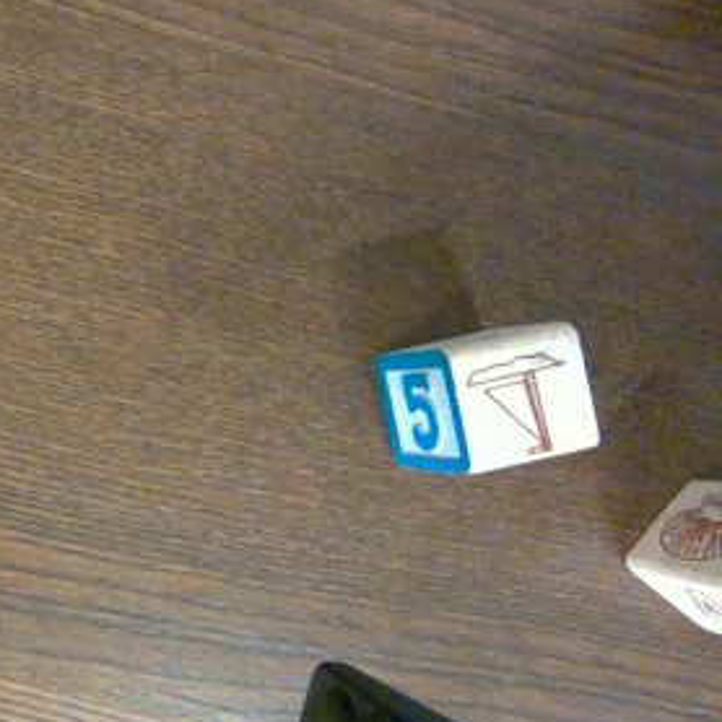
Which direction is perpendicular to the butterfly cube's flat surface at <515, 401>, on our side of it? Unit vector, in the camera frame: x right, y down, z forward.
x=0.47, y=-0.06, z=-0.88
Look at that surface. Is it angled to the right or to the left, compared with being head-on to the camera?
Right.
